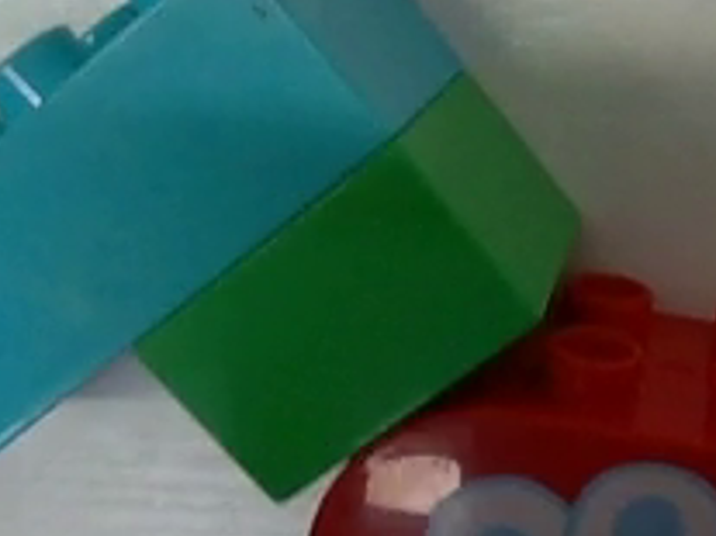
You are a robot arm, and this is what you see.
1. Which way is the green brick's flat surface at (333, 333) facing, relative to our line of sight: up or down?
Down.
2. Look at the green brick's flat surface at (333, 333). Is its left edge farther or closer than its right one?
Farther.
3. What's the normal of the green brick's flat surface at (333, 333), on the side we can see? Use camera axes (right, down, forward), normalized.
x=-0.22, y=0.32, z=-0.92
